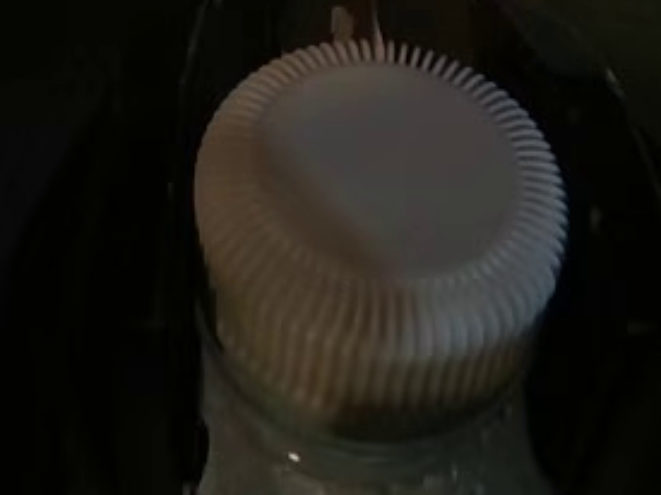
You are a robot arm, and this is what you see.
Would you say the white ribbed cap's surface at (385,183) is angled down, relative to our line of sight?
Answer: No.
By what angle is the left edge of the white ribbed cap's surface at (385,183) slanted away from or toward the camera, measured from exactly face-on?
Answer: 8° toward the camera.
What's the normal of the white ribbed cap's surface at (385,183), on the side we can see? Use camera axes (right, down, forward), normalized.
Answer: (0.08, -0.49, -0.87)
